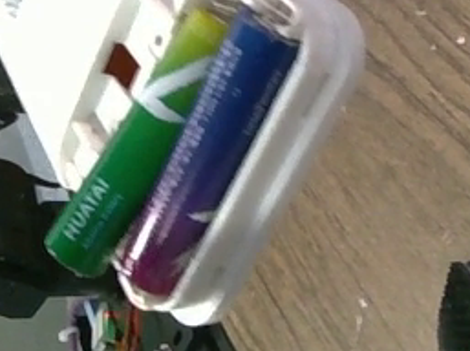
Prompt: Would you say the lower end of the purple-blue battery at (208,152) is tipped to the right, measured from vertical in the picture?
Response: nope

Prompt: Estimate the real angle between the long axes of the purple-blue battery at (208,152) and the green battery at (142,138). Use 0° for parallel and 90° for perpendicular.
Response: 11 deg

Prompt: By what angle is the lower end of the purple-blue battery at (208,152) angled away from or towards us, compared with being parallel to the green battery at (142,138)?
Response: 10 deg away

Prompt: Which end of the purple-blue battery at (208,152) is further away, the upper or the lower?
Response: lower

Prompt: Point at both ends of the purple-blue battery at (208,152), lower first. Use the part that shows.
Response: (139,289) and (273,20)

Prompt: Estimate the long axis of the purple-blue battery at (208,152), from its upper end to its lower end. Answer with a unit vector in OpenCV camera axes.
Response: (-0.43, 0.81, 0.40)

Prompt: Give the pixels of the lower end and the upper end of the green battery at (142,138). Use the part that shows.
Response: (67,268) and (214,14)

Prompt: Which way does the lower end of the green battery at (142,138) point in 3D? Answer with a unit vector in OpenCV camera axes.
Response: (-0.51, 0.83, 0.23)

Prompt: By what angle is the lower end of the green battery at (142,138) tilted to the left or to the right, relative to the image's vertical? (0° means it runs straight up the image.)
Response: 30 deg left

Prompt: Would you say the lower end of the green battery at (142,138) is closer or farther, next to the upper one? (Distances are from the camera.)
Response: farther

